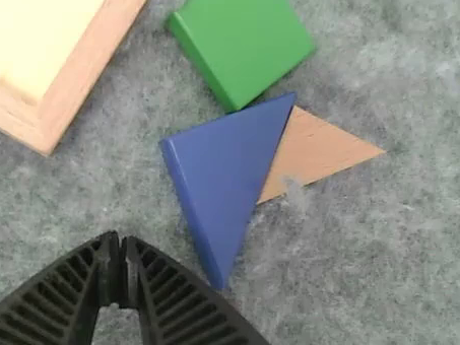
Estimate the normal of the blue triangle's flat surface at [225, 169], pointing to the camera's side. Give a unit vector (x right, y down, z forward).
(0.41, -0.04, -0.91)

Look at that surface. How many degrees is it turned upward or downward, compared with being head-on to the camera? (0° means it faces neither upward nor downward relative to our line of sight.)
up by 3°

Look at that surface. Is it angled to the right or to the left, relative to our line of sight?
right

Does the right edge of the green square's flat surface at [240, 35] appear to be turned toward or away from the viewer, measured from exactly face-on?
away

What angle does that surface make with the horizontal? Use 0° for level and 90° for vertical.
1°

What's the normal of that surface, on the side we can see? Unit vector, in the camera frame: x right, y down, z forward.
(0.39, -0.02, -0.92)

